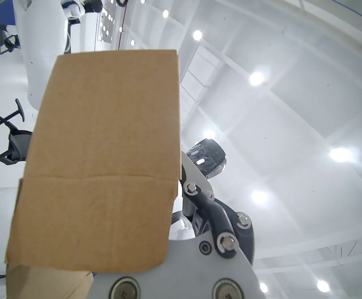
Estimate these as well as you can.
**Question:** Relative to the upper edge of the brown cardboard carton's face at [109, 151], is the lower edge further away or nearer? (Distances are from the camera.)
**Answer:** Nearer

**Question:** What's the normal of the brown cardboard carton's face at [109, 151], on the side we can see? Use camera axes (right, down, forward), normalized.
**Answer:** x=0.08, y=-0.33, z=-0.94

